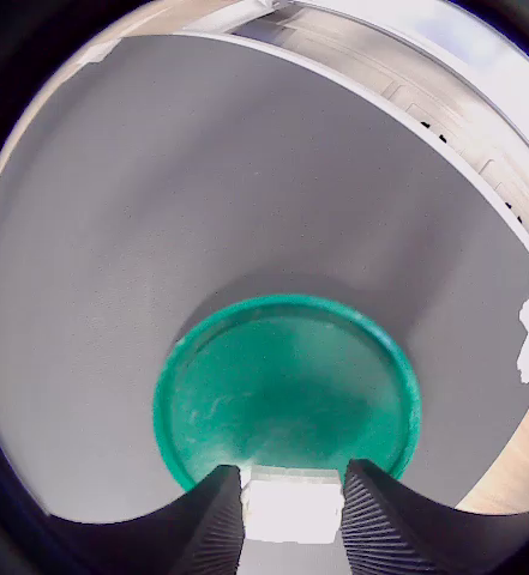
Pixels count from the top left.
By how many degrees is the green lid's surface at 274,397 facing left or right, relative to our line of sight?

1° left

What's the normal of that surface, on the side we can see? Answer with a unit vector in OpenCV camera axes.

x=-0.04, y=-0.06, z=-1.00

